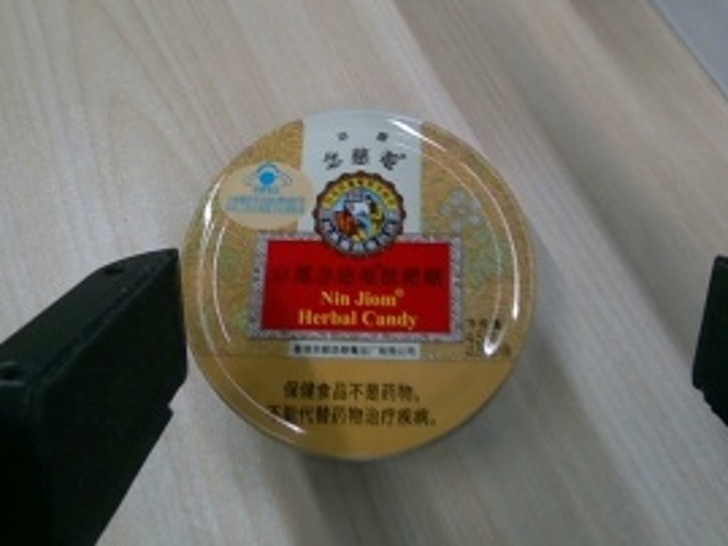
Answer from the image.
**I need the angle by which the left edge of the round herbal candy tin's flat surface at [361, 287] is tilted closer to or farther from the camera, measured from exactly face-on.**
2 deg farther

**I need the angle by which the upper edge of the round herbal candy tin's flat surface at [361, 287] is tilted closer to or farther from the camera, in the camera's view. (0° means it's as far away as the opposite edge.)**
12 deg farther

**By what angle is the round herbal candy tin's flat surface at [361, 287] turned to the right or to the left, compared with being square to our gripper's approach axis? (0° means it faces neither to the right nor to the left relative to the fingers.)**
1 deg left

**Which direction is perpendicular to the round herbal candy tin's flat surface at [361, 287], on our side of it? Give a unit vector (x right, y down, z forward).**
[-0.03, -0.23, -0.97]

